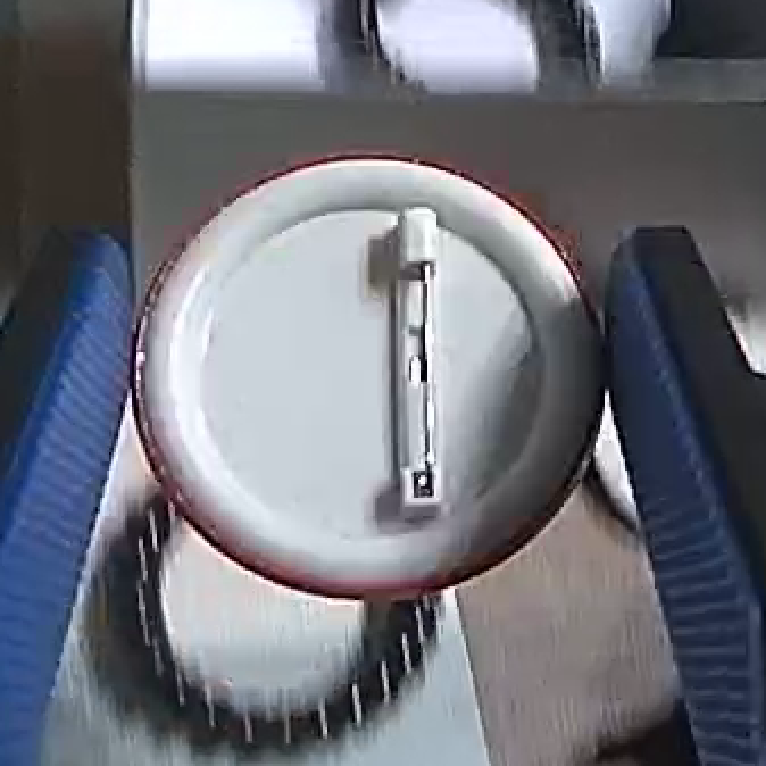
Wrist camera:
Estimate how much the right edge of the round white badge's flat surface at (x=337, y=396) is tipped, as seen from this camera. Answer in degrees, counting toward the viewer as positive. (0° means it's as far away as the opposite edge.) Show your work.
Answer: Normal (right, down, forward): (0.05, -0.28, -0.96)
Result: -1
